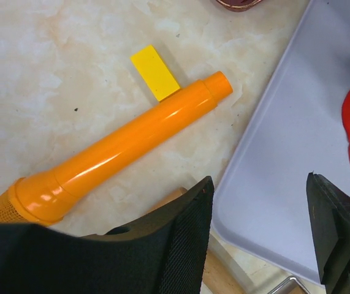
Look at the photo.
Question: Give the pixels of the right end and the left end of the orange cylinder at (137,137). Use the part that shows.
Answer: (226,78) and (20,215)

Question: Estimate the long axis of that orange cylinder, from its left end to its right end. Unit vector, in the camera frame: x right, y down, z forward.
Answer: x=0.80, y=-0.58, z=-0.13

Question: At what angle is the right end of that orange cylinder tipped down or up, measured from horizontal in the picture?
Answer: up by 34°

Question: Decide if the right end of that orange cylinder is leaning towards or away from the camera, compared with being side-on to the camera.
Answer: towards

